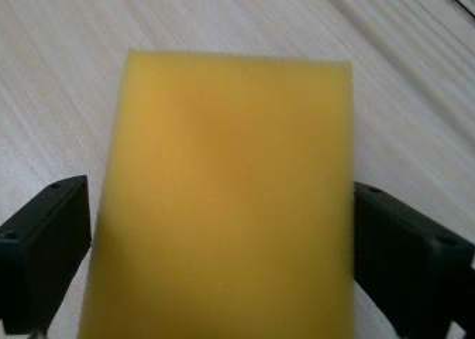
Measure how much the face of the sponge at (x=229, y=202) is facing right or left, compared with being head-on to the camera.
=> Right by 6 degrees
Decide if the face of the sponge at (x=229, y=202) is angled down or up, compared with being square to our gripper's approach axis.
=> Up
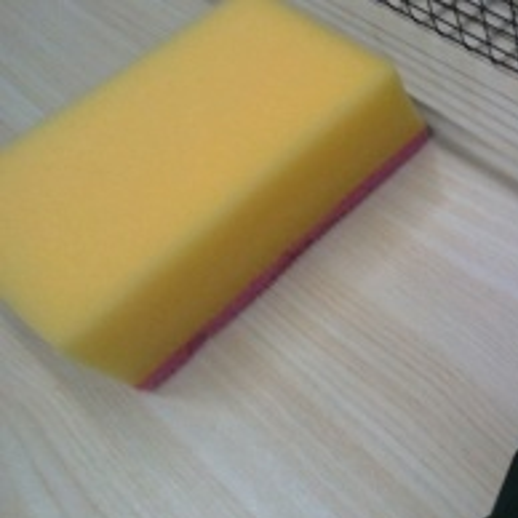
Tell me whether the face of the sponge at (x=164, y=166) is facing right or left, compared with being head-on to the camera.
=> Left
